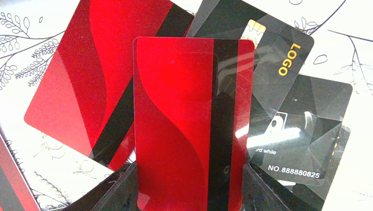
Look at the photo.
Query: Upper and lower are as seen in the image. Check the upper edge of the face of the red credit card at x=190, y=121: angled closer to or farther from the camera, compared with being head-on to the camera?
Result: Closer to the camera.
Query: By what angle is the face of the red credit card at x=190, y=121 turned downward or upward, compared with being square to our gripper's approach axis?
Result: 17 degrees upward.
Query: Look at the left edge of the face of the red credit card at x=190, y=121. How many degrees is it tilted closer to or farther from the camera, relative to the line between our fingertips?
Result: 1 degree closer to the camera.
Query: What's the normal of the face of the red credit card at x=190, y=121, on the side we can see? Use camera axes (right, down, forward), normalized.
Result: [-0.01, 0.14, -0.99]
